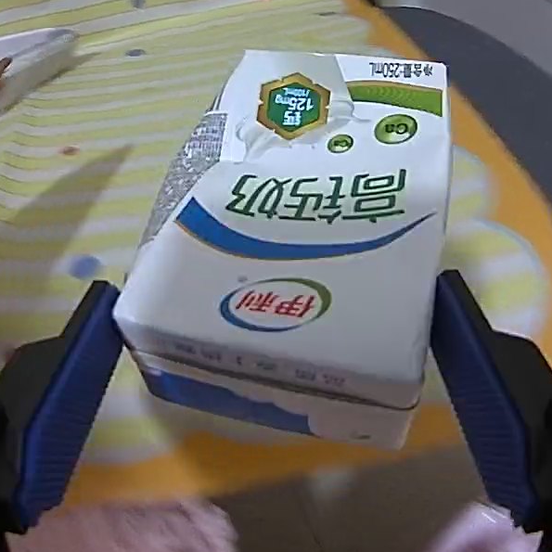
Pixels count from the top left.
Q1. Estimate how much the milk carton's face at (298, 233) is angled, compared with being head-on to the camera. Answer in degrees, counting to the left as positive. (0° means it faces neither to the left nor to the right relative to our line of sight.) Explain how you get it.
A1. Normal (right, down, forward): x=-0.12, y=-0.60, z=-0.79
Result: 7

